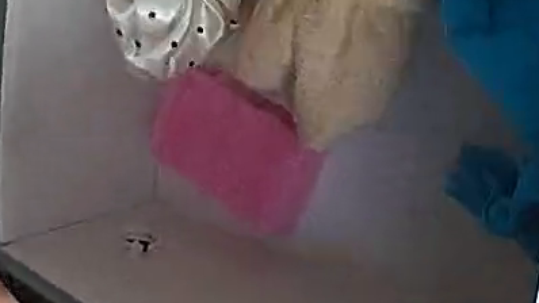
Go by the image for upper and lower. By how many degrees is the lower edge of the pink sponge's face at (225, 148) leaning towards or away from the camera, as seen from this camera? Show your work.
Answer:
Normal (right, down, forward): [-0.53, 0.14, -0.84]
Result: away by 10°
